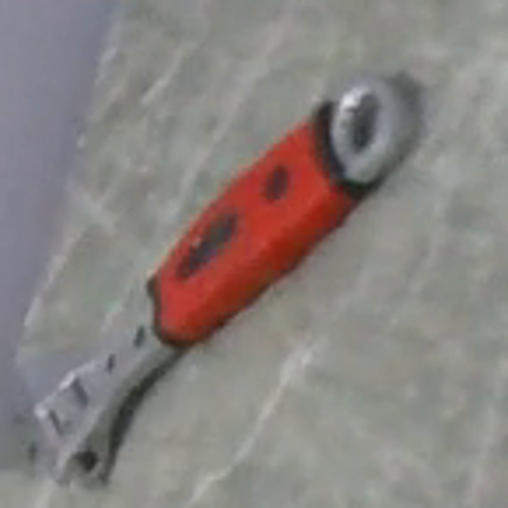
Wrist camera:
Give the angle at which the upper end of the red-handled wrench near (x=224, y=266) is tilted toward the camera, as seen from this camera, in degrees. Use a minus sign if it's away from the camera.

44

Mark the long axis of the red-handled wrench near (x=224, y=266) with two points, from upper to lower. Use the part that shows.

(x=407, y=84) and (x=30, y=461)

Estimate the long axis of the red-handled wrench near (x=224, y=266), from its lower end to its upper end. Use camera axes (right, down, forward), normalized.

(0.50, -0.54, -0.67)

